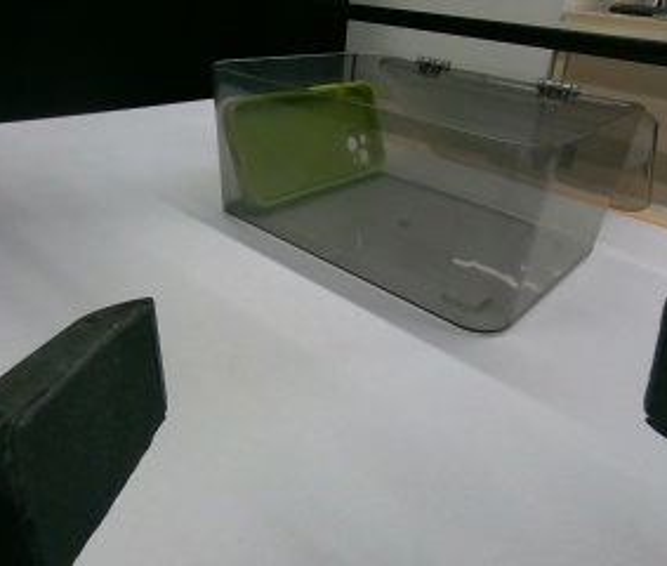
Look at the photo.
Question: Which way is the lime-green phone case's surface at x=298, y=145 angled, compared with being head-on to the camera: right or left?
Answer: left

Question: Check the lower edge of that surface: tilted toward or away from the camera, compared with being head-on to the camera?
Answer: away from the camera

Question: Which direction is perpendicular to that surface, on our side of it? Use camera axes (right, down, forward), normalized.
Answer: x=-0.69, y=0.36, z=-0.63

